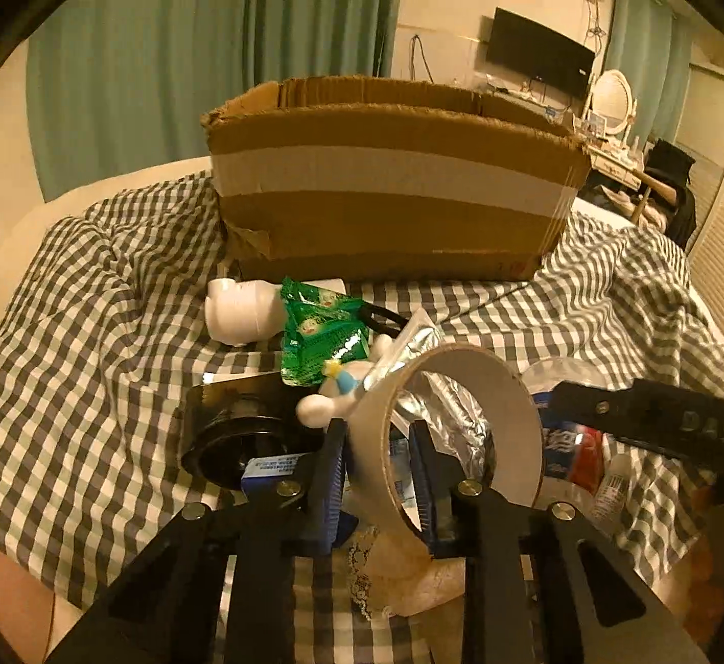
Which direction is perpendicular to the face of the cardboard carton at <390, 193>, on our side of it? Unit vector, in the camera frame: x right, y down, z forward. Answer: (0.13, 0.77, -0.63)
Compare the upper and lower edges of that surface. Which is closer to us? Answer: upper
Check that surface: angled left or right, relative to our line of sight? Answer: right
